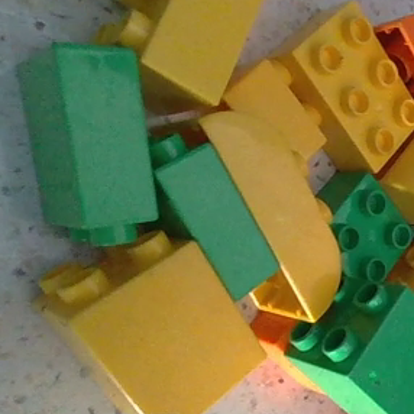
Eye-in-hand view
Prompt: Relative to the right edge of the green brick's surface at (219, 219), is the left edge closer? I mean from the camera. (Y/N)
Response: Y

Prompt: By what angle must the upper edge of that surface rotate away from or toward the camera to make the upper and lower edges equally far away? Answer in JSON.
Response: {"turn": "away", "degrees": 2}

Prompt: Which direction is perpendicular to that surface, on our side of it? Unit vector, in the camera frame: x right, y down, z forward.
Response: x=0.40, y=0.01, z=-0.92

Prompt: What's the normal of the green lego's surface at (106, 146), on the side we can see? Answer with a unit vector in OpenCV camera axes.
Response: x=0.36, y=0.03, z=-0.93

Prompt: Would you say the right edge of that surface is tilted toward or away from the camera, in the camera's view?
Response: away

